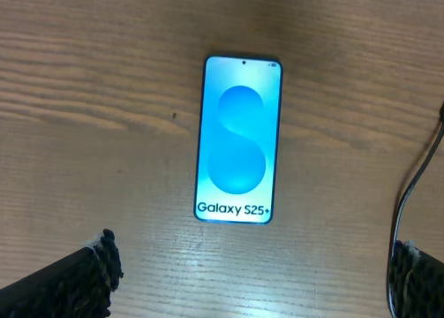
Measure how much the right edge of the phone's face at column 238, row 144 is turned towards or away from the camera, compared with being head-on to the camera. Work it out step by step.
Normal (right, down, forward): x=-0.06, y=0.01, z=-1.00
Result: 0°
